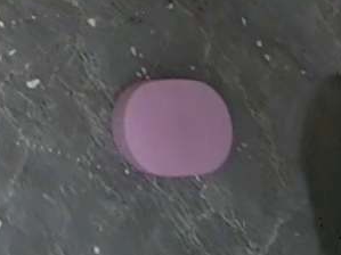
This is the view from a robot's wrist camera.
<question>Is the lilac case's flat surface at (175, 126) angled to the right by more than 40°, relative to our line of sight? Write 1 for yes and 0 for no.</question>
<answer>0</answer>
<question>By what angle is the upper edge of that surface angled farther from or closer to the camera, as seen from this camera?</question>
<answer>closer by 2°</answer>
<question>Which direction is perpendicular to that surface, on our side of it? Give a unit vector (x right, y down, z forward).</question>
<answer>(0.42, 0.03, -0.91)</answer>
